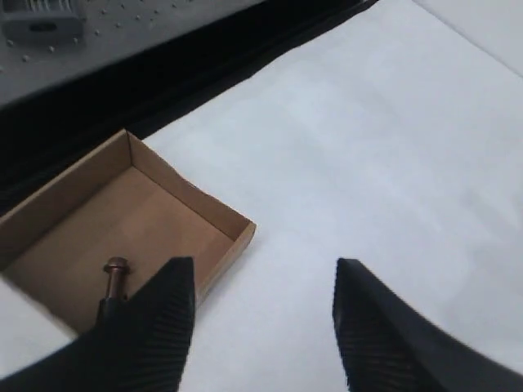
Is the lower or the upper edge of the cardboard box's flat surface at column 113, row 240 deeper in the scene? Upper.
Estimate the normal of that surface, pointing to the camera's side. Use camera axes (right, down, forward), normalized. [0.20, -0.48, -0.85]
